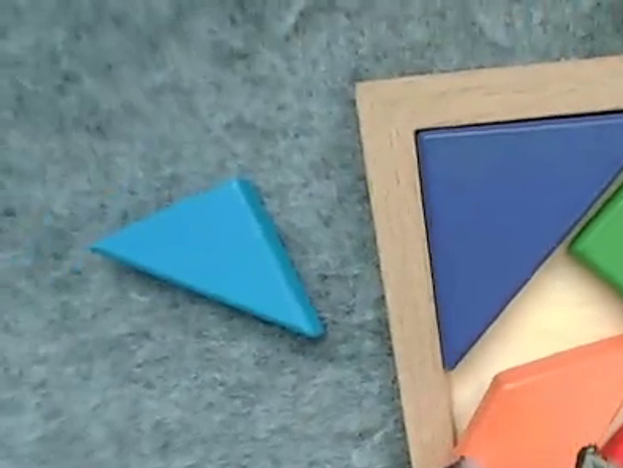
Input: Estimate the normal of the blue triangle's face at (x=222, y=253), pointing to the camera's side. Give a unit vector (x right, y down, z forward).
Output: (-0.26, 0.05, -0.97)
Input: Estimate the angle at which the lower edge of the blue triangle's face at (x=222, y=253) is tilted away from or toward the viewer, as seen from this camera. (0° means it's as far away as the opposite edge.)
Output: 5 degrees away from the viewer
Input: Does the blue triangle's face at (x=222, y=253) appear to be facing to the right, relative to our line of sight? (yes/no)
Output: no
